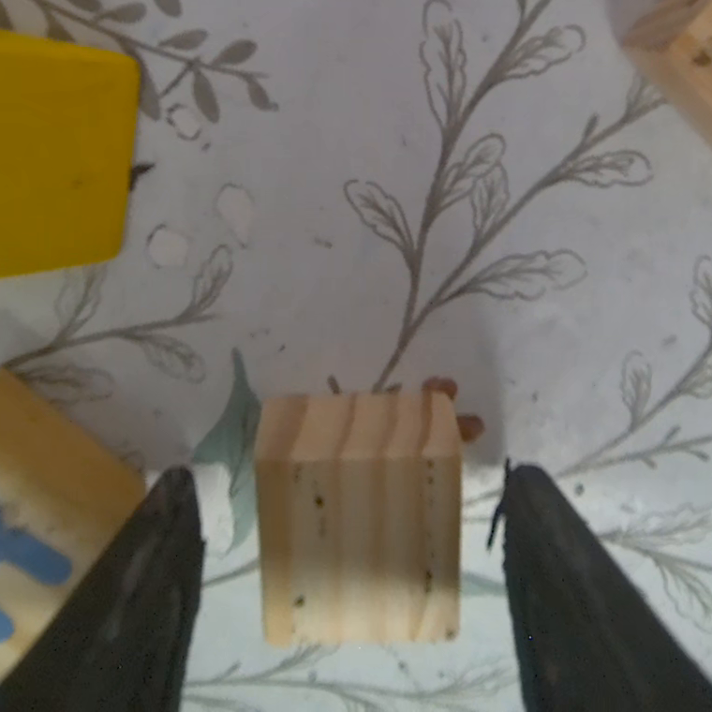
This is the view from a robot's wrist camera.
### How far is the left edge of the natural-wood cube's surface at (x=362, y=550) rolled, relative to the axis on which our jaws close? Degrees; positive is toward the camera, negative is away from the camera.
1

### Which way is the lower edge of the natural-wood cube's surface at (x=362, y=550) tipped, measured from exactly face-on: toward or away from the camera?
away

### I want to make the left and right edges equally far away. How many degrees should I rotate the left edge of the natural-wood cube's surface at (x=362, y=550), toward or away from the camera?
turn it 2 deg away from the camera

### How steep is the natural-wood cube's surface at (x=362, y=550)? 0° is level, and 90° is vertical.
4 deg

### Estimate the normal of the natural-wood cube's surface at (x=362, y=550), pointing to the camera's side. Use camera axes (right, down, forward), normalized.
[0.02, 0.44, -0.90]

